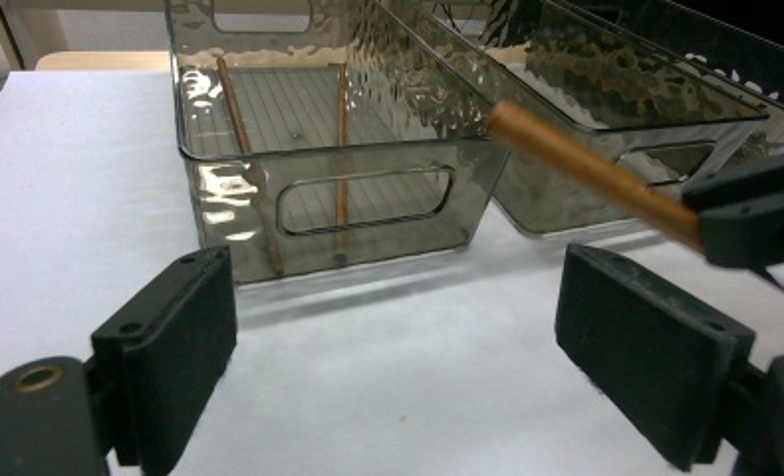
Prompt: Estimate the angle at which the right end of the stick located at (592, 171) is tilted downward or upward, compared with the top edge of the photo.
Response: down by 30 degrees

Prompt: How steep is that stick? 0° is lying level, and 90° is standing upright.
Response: 15 degrees

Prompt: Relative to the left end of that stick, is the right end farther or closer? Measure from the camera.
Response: farther

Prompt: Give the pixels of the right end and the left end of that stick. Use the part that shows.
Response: (711, 240) and (491, 112)

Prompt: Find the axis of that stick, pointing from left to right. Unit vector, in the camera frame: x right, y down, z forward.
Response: x=0.87, y=0.48, z=0.10

